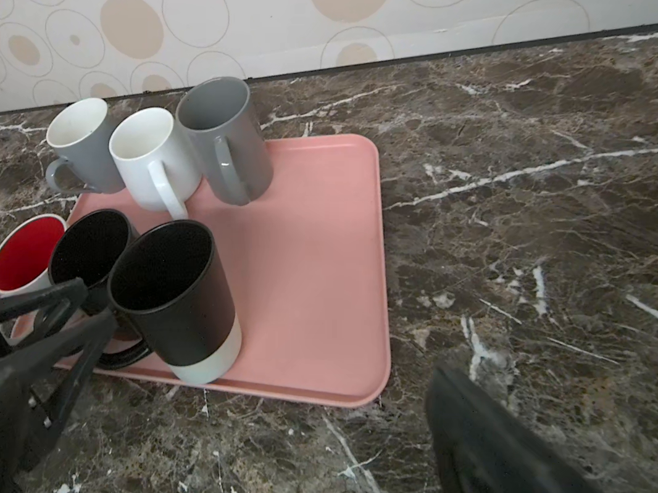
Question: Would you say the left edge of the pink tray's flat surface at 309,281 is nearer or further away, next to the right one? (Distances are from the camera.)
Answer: further away

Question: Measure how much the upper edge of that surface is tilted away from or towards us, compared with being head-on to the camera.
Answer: away from us by 28°

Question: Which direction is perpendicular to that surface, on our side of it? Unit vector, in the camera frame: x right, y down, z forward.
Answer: [-0.13, -0.52, -0.84]

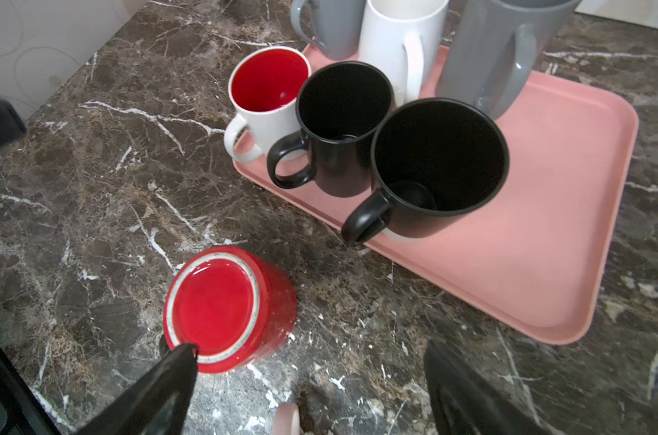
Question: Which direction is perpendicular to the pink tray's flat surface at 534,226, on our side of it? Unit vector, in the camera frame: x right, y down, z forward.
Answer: [-0.08, -0.35, -0.93]

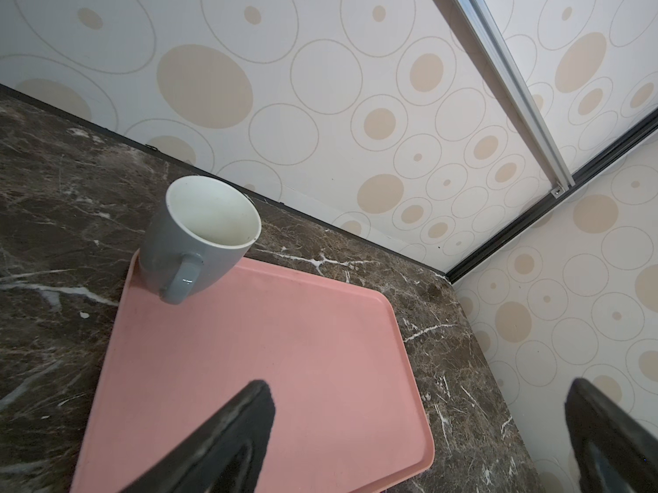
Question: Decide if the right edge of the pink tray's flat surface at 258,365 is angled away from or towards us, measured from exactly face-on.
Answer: away from us

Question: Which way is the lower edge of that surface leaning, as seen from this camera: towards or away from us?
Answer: towards us

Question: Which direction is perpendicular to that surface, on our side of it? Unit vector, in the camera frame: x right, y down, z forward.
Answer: [0.60, -0.58, -0.56]

